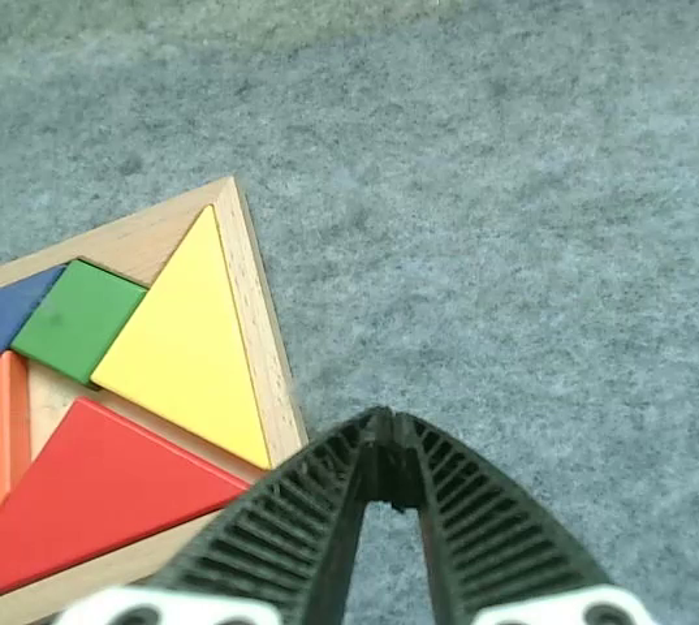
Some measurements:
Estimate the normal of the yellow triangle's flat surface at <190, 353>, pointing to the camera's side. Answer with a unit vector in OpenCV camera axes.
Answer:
[-0.27, -0.41, -0.87]
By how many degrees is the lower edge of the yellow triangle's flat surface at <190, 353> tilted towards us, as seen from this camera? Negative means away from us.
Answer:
24
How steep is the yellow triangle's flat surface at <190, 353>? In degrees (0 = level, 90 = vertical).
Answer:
1 deg.
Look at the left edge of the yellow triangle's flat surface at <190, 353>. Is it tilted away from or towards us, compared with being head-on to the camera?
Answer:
Away.
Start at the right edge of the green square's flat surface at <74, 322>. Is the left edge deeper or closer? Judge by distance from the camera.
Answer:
Deeper.
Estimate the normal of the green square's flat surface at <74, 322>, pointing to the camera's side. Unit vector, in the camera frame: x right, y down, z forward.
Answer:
[-0.30, -0.41, -0.86]
